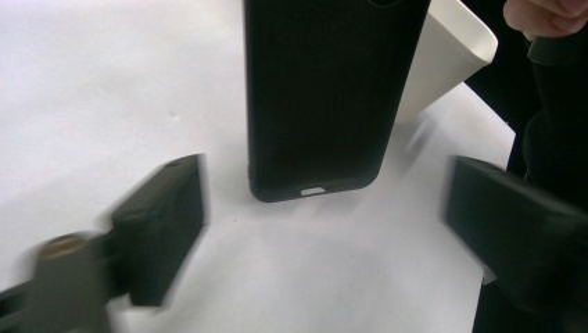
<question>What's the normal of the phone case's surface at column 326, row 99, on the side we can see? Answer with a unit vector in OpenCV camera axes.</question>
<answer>[0.28, 0.58, -0.76]</answer>
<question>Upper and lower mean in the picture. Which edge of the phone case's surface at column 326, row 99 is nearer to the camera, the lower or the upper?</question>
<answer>upper</answer>
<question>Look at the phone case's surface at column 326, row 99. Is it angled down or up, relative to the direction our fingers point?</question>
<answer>down</answer>
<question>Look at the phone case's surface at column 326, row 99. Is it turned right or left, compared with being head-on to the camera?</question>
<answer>right</answer>
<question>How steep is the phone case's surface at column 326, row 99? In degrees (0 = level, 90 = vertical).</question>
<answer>65 deg</answer>
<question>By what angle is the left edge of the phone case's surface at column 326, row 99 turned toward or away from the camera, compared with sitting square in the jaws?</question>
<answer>toward by 17 deg</answer>
